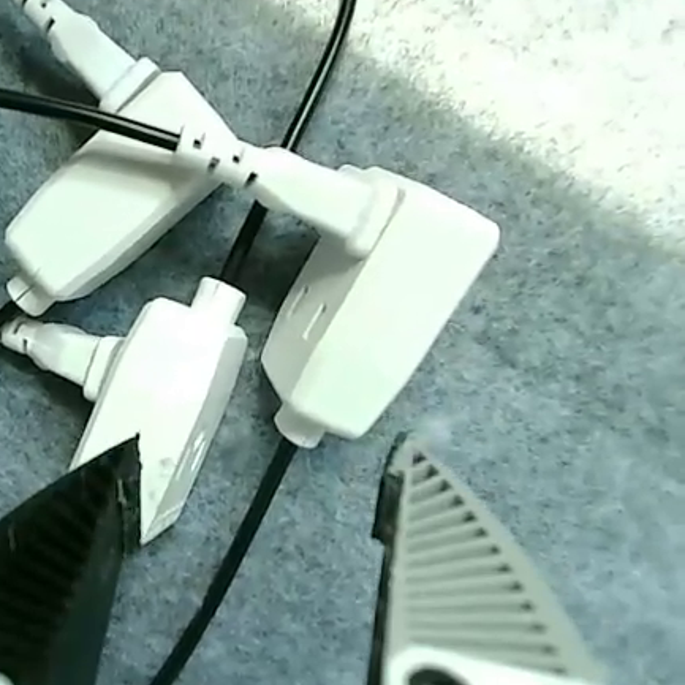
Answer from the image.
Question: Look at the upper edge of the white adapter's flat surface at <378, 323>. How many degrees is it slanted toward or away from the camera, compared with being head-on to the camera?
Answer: Toward the camera by 18°

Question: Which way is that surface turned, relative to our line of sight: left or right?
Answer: Right

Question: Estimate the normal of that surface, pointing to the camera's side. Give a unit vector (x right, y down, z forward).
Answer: x=0.19, y=0.32, z=-0.93

